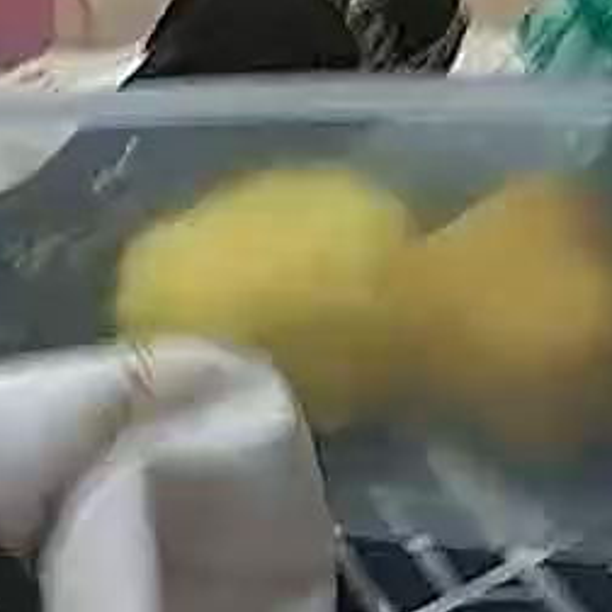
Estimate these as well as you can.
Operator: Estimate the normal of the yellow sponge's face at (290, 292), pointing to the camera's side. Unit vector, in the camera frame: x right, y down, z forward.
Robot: x=-0.38, y=0.64, z=-0.67
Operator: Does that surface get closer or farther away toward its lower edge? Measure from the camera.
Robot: farther away
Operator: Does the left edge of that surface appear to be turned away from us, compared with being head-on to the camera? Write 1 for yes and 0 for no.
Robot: 1
